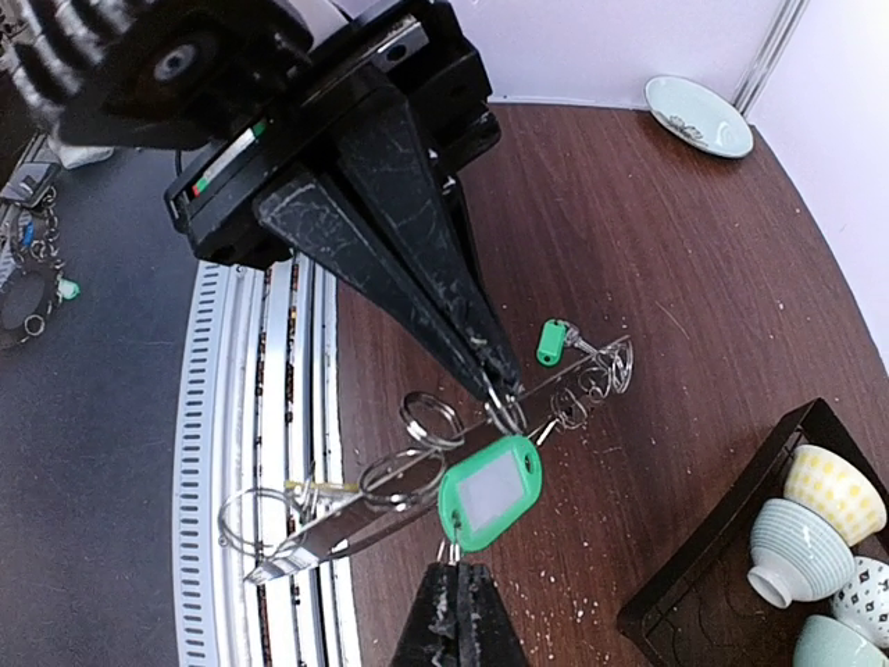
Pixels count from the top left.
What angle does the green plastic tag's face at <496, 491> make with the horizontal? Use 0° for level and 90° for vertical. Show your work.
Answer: Normal (right, down, forward): x=0.51, y=-0.17, z=-0.84
Up: x=0.05, y=-0.44, z=-0.90
Result: 31 deg
